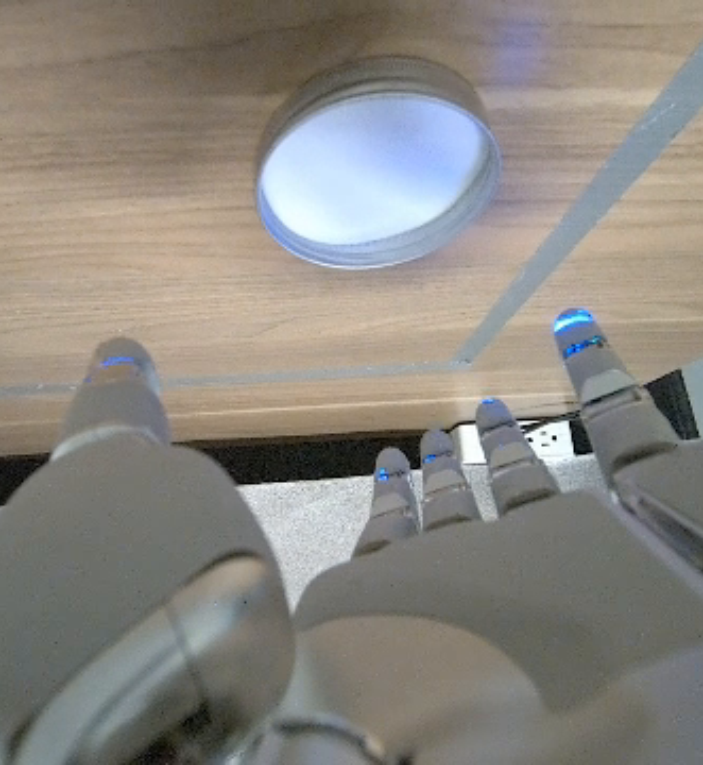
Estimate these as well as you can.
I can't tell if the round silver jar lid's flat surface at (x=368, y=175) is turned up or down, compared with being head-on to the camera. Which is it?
Down.

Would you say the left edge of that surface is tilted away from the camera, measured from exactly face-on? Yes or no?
No.

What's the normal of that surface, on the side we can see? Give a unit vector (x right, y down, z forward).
[0.12, 0.95, -0.30]

